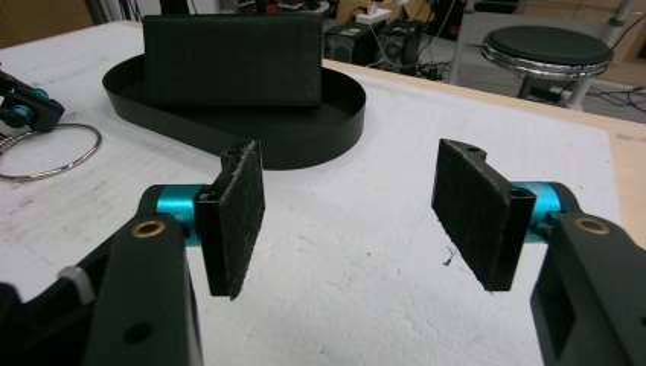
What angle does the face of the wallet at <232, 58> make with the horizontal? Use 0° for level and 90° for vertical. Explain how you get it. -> Normal (right, down, forward): x=-0.06, y=0.10, z=-0.99
Up: x=-0.01, y=-0.77, z=-0.64
Result: 56°.
